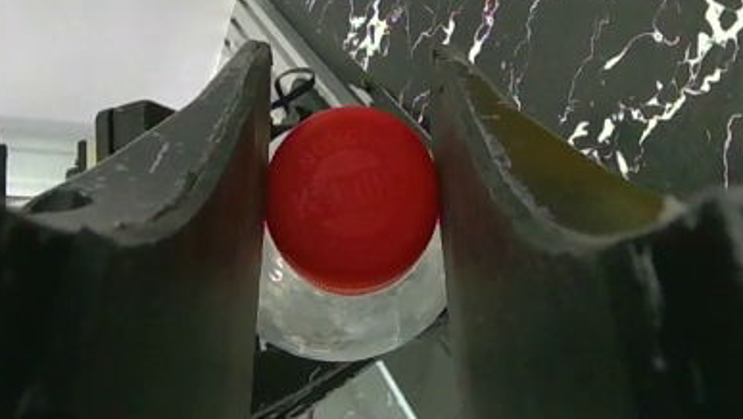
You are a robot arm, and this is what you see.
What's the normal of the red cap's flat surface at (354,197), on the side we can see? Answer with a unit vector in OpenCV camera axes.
(0.06, -0.05, -1.00)
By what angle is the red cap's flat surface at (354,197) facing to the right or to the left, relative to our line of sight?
right by 2 deg
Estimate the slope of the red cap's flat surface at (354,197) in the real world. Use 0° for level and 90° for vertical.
61 deg
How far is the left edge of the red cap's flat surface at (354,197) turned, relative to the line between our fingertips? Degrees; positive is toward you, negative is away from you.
3
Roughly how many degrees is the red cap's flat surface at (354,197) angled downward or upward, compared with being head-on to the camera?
up by 4 deg
